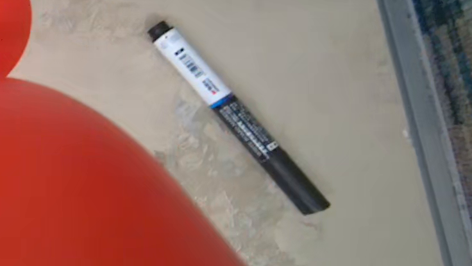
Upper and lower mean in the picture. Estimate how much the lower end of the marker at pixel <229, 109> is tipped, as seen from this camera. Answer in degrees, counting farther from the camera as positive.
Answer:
4
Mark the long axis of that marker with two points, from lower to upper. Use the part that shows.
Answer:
<319, 211> and <154, 24>
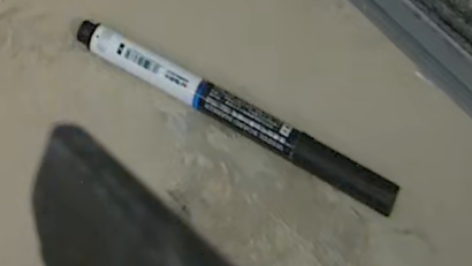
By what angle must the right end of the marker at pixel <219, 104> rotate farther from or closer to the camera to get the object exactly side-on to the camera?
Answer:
turn it 10 deg farther from the camera
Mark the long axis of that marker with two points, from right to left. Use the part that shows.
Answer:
<395, 201> and <78, 27>
